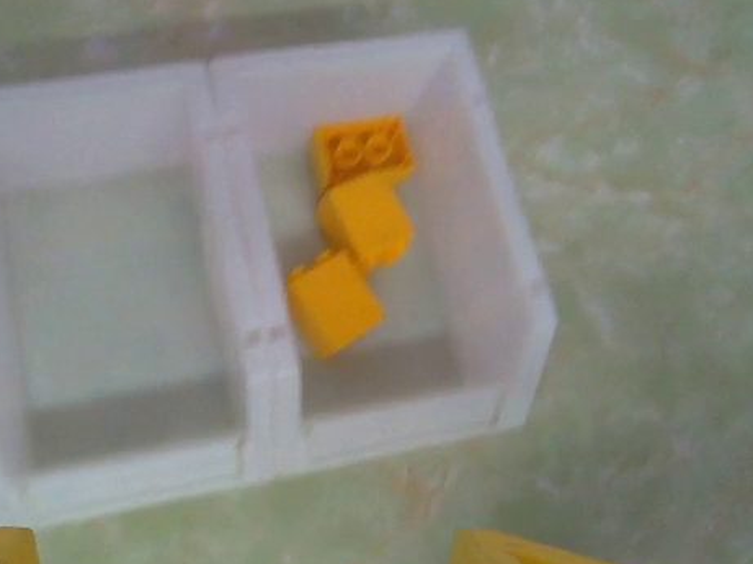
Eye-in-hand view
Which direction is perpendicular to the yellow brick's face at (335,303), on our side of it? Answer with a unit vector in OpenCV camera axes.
[0.28, -0.29, -0.91]
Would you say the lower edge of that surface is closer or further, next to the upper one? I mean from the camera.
closer
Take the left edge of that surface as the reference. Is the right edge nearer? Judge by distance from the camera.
nope
